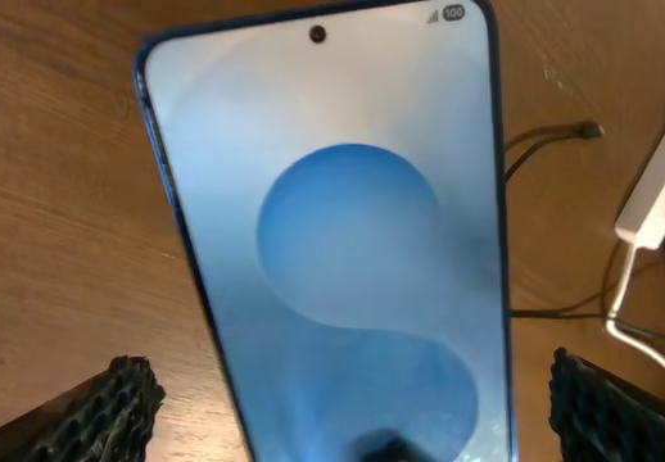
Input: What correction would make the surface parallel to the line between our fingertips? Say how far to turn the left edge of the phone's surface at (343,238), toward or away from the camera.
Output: Turn it 8° away from the camera
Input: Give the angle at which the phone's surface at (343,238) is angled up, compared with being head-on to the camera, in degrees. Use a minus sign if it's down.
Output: -18
